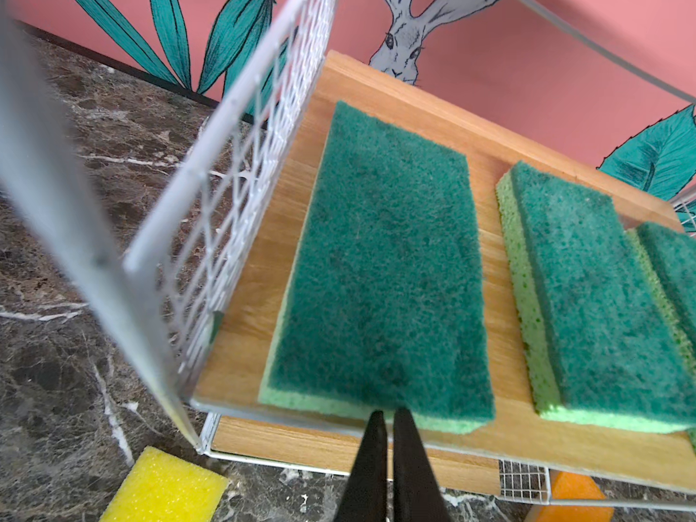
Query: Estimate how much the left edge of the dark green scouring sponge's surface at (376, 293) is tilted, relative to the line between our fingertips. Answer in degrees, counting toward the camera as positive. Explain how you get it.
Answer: Normal (right, down, forward): x=0.21, y=-0.51, z=-0.84
Line between the fingertips: x=0.99, y=0.00, z=-0.11
Result: 17
